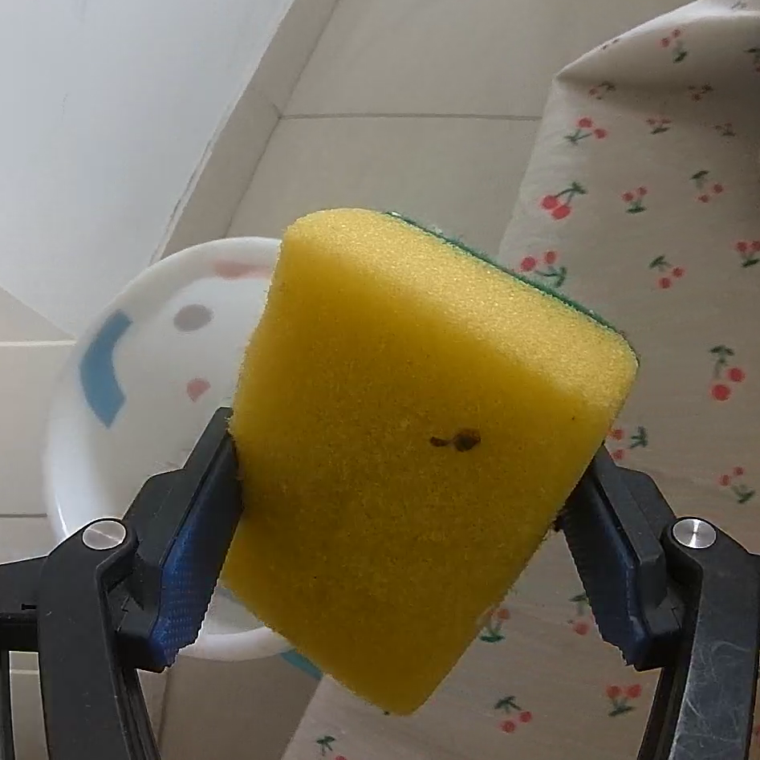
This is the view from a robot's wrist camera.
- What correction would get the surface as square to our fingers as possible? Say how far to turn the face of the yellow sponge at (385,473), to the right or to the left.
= Turn it to the right by 22 degrees.
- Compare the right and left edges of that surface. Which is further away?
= The left edge.
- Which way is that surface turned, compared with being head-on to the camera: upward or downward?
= Downward.
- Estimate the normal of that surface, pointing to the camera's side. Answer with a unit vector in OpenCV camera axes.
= [-0.40, 0.26, -0.88]
